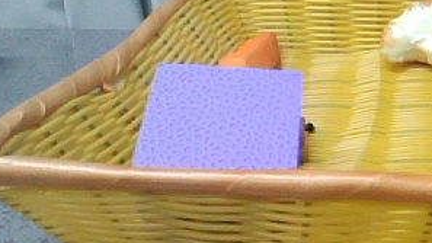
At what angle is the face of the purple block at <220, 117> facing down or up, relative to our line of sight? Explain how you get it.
Normal (right, down, forward): [-0.04, -0.72, -0.69]
Result: up by 47°
